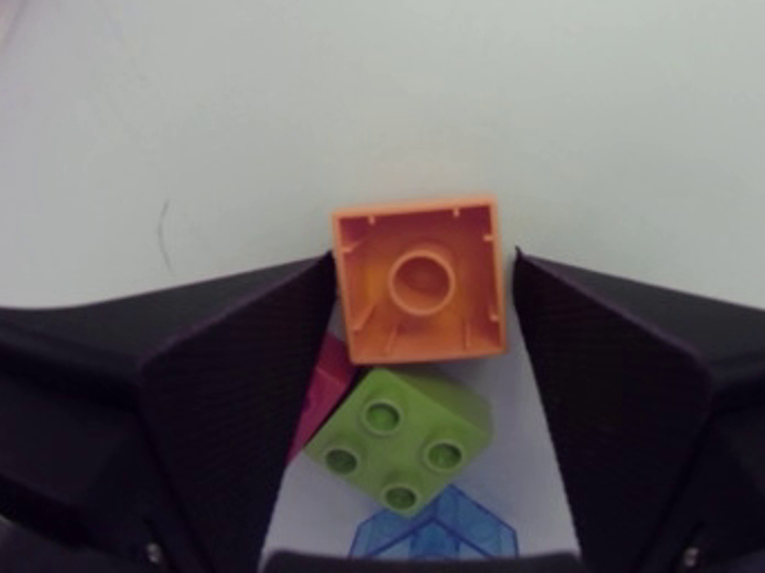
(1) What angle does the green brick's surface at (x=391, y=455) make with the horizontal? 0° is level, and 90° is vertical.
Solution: 2 deg
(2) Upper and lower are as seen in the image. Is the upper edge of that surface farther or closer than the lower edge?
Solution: closer
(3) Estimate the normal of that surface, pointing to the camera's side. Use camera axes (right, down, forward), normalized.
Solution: (-0.19, 0.25, -0.95)
